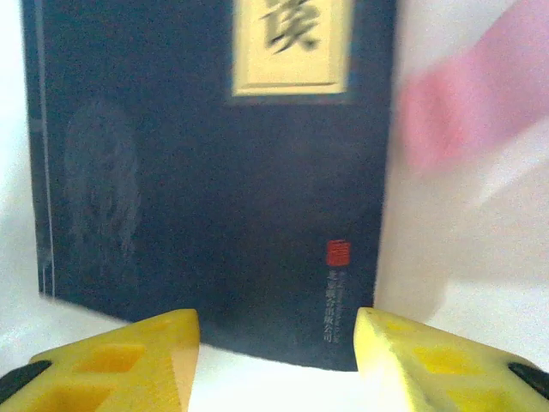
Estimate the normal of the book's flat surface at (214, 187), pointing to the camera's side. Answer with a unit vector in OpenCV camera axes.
(-0.34, 0.18, -0.92)
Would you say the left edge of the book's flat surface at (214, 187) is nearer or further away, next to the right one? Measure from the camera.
further away
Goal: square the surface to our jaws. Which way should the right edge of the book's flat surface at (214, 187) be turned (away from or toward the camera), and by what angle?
turn it 20 deg away from the camera
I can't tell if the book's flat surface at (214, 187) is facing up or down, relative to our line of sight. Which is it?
down
